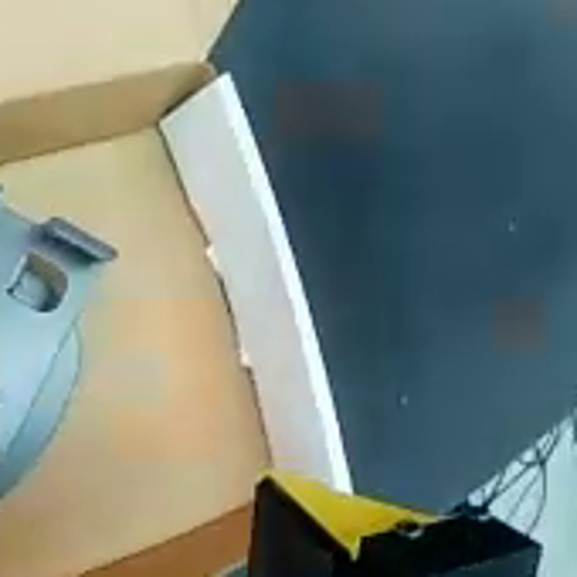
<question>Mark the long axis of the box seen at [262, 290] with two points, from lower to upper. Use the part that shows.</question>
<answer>[319, 496] and [192, 87]</answer>
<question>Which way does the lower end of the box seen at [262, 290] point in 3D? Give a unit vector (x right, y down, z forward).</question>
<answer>(0.31, 0.95, 0.08)</answer>
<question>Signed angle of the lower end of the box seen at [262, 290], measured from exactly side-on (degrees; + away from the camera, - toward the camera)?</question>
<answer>5</answer>
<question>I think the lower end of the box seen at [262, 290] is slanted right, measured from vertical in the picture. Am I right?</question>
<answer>Yes.</answer>
